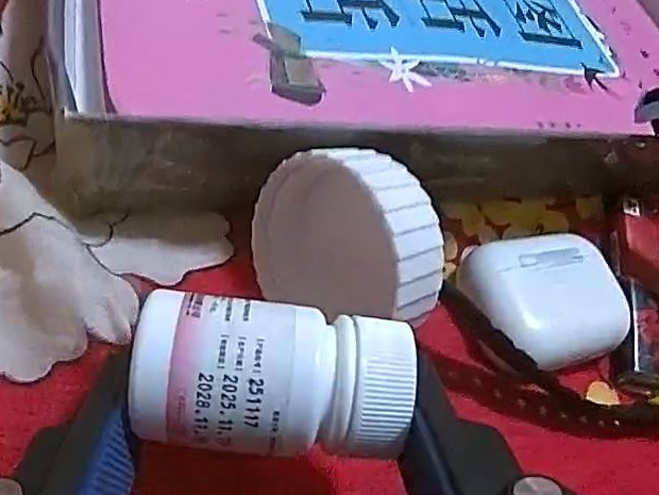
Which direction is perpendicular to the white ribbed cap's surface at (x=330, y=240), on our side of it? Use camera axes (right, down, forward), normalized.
(-0.70, 0.21, -0.68)
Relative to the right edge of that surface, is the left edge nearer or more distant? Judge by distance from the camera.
More distant.
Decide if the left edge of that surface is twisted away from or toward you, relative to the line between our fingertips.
Away from me.
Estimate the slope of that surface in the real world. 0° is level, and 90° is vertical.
77 deg.
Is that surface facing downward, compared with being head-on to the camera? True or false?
True.
